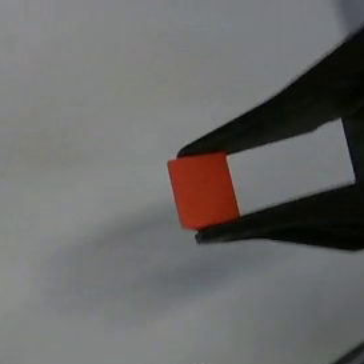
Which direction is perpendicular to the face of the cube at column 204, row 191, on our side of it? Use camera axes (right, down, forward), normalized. [0.29, -0.30, -0.91]
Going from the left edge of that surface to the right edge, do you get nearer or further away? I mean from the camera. Further away
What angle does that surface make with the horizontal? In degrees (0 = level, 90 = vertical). 25°
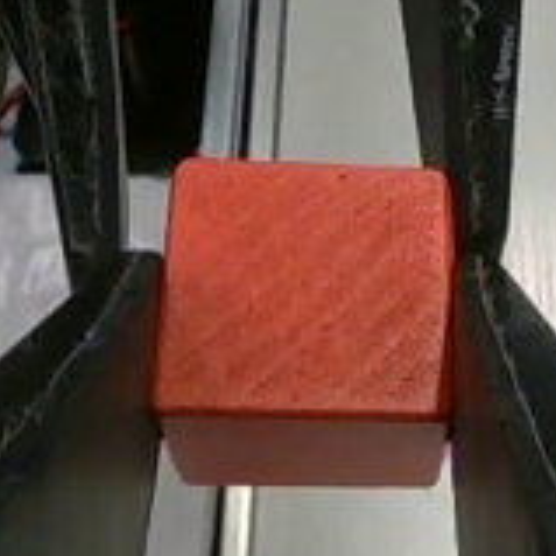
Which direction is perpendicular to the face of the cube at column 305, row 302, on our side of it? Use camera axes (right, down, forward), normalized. [-0.02, -0.40, -0.92]
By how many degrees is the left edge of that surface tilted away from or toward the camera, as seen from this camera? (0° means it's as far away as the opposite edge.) 0°
